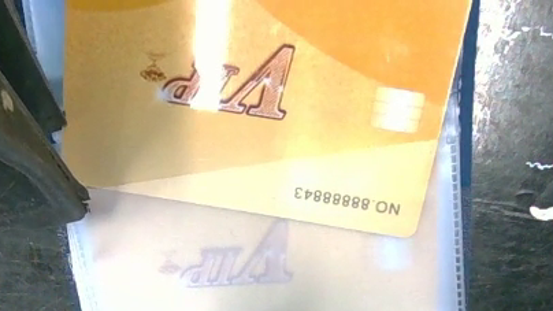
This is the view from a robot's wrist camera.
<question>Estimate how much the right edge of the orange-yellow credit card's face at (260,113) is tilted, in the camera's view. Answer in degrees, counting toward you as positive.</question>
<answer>5</answer>
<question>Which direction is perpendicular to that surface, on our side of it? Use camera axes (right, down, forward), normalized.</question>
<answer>x=-0.07, y=0.09, z=-0.99</answer>
